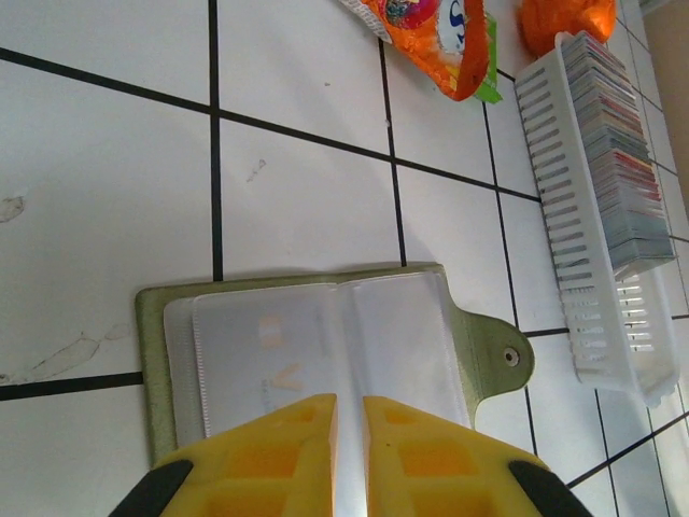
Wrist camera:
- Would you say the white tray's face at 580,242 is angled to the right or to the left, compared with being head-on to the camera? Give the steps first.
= Normal (right, down, forward): [-0.92, 0.06, -0.40]
Result: to the left
